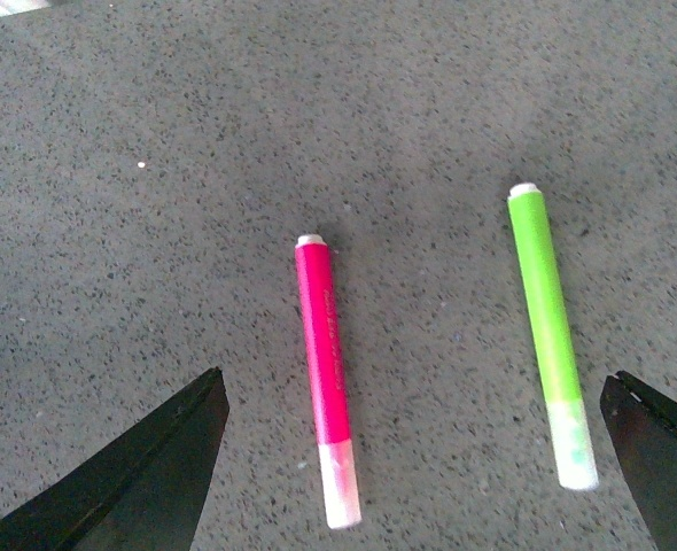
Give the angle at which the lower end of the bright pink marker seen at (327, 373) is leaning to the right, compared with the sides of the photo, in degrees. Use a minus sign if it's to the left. 6
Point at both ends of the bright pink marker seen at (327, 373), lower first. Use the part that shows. (344, 527) and (311, 234)
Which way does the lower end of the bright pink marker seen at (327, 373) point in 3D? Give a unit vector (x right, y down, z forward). (0.12, 0.97, -0.21)
